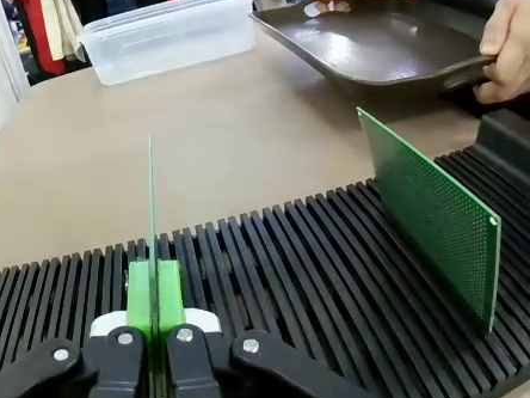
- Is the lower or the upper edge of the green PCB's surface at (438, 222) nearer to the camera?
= The upper edge
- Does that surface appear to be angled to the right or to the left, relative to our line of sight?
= Left
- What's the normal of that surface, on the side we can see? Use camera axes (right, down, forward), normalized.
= [-0.90, 0.43, -0.03]
